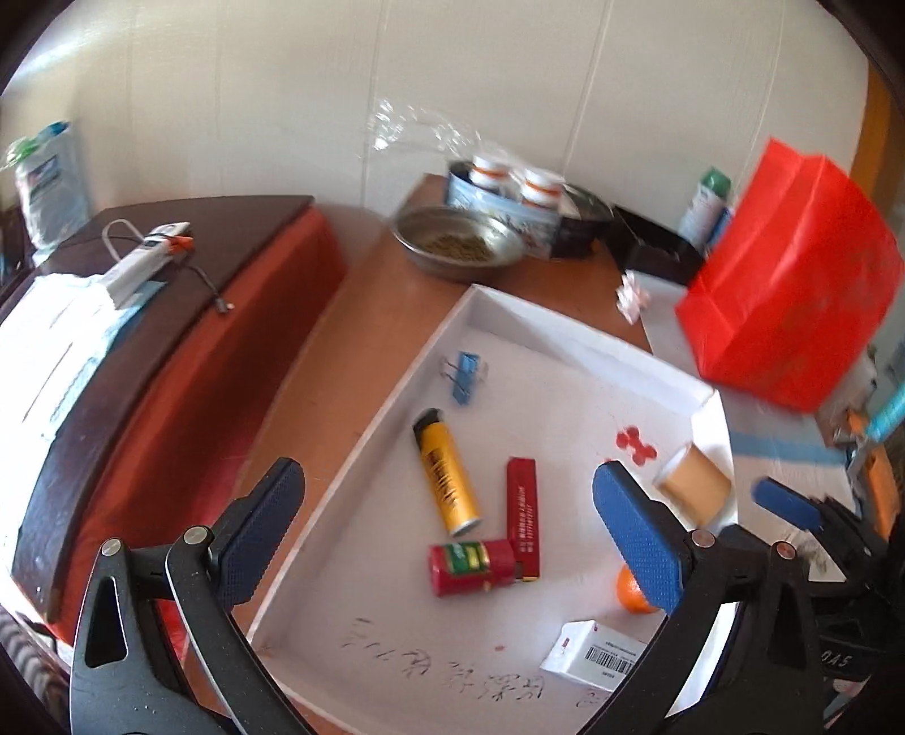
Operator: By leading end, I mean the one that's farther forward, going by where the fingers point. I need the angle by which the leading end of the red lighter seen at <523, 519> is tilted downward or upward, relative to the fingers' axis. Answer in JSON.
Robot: {"direction": "up", "degrees": 32}
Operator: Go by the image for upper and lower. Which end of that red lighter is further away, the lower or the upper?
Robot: The upper end.
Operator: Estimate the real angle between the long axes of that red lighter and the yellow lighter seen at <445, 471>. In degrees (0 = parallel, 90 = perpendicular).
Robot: 18 deg.
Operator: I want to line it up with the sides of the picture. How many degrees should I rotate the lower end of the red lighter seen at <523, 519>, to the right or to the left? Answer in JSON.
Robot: {"turn": "left", "degrees": 4}
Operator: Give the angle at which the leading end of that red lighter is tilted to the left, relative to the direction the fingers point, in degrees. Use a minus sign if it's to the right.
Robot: -2
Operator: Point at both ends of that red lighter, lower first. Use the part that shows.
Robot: <527, 581> and <518, 457>
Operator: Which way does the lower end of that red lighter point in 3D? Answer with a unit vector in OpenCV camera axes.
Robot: (-0.02, 0.73, -0.68)
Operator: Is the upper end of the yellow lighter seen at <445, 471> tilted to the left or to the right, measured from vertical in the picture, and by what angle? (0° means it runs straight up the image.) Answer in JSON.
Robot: {"direction": "left", "degrees": 19}
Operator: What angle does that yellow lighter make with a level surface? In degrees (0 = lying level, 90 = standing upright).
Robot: 3 deg.
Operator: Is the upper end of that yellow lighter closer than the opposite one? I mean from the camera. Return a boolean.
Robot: False
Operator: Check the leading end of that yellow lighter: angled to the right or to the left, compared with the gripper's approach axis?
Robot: Left.
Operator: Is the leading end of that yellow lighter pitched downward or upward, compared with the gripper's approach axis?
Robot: Up.
